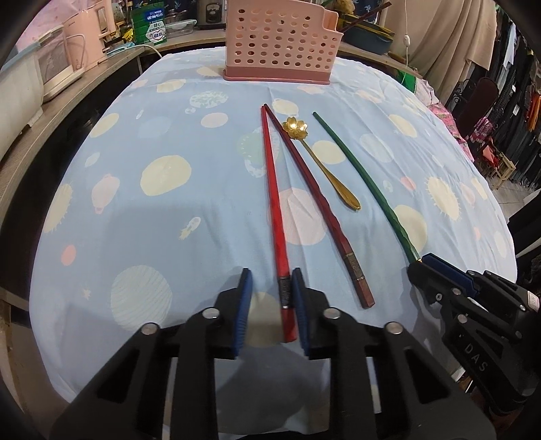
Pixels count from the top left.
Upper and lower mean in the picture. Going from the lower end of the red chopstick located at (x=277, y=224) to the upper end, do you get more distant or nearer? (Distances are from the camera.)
more distant
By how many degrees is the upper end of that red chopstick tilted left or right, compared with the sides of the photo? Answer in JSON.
{"direction": "left", "degrees": 7}
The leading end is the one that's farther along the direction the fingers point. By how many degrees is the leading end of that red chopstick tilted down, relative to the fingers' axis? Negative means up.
-44
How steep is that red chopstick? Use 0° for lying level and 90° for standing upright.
1 degree
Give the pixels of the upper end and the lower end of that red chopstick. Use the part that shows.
(x=262, y=106) and (x=290, y=341)
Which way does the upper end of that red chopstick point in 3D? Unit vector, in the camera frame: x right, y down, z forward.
[-0.09, -0.86, 0.50]
